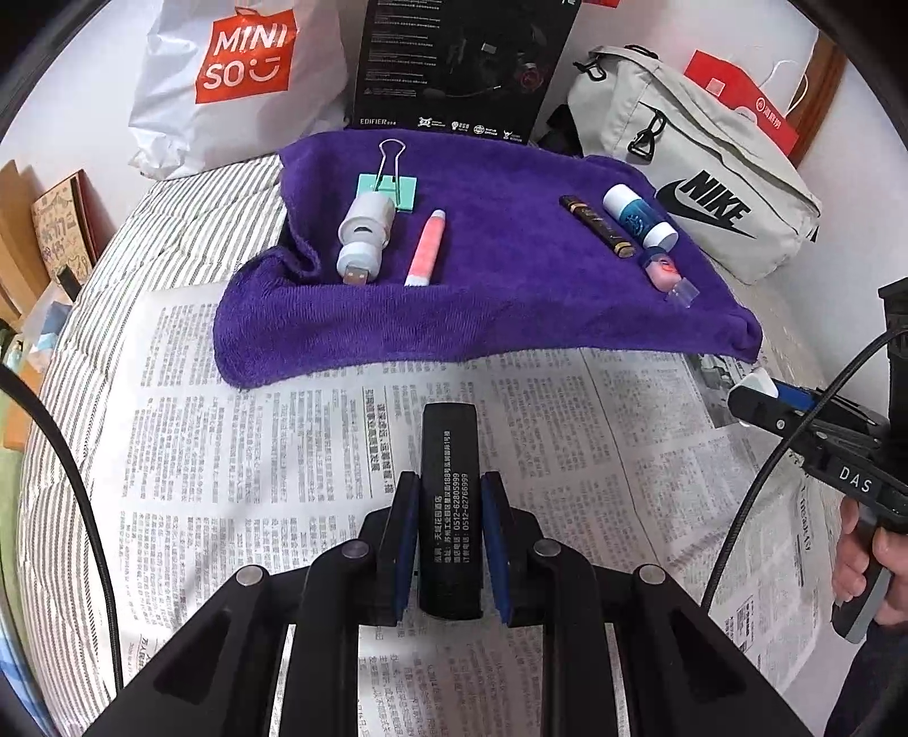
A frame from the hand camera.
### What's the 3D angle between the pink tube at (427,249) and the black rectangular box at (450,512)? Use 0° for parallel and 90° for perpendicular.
8°

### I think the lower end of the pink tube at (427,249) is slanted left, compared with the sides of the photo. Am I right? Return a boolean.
true

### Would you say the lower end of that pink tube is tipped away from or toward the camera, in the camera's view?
toward the camera

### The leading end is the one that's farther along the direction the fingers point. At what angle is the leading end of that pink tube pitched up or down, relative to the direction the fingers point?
45° up

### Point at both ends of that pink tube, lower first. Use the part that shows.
(415,288) and (440,209)

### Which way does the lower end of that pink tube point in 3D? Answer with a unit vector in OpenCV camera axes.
(-0.13, 0.82, -0.56)

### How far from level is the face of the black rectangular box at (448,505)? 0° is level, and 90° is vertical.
9°

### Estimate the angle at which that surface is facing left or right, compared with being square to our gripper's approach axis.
1° right

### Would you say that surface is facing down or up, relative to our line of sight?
up

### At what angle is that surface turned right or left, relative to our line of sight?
2° right

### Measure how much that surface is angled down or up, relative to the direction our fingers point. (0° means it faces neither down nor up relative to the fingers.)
44° up

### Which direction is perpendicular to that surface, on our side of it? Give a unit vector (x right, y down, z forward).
(0.04, -0.53, -0.84)

